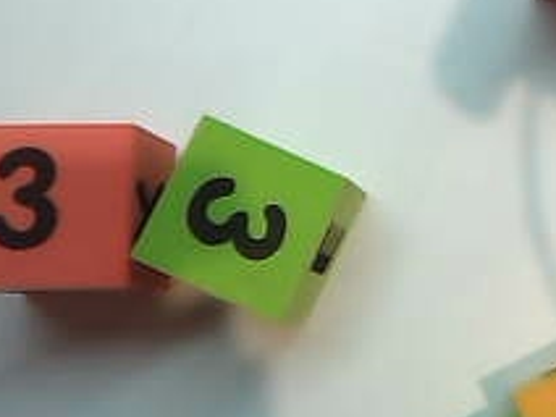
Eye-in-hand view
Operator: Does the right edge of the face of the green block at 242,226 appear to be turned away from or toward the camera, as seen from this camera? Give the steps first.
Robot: Normal (right, down, forward): (-0.17, -0.09, -0.98)
Result: toward the camera
